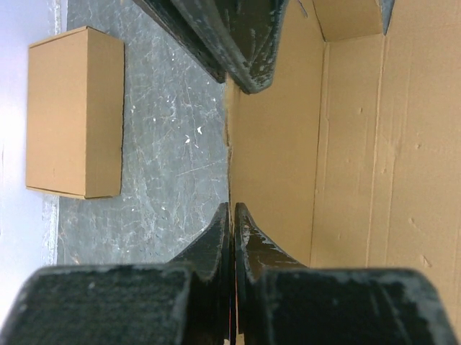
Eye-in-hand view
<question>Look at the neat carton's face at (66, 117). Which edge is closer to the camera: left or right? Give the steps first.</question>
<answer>Normal (right, down, forward): [-0.50, 0.02, -0.86]
Result: Right</answer>
